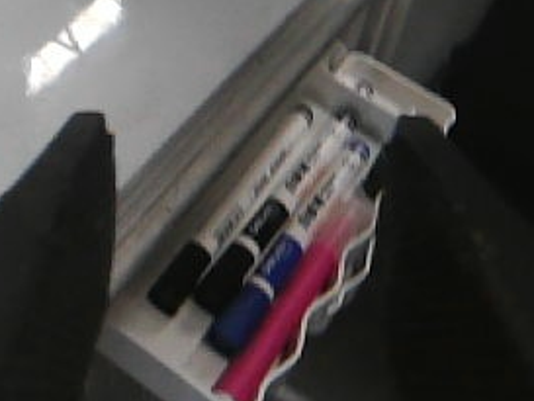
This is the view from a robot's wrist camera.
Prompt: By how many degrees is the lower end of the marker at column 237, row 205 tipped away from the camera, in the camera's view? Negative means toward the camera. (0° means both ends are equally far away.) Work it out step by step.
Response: Ends: lower column 157, row 307; upper column 312, row 110
Axis, upper to lower (right, down, forward): (-0.50, 0.62, -0.61)
Result: -37

